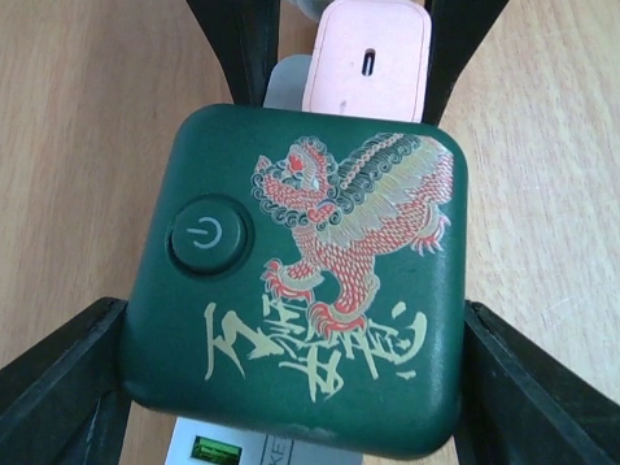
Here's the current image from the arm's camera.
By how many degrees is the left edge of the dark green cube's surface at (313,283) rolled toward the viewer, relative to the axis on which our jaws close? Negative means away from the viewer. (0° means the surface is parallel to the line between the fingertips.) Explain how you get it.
Normal (right, down, forward): (-0.05, -0.22, -0.97)
Line between the fingertips: (1.00, 0.01, 0.03)
Result: -5
